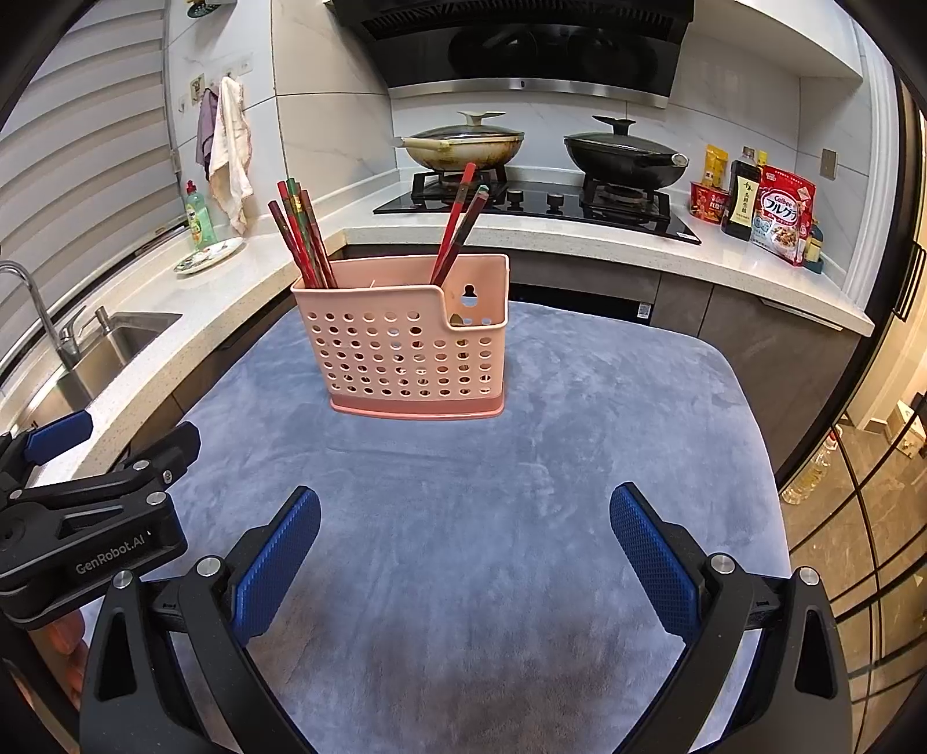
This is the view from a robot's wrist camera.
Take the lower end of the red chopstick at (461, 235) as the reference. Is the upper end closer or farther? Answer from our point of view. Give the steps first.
Ends: upper (486, 186); lower (436, 286)
Axis, lower to upper (right, down, forward): (0.41, -0.63, -0.66)
Result: Closer

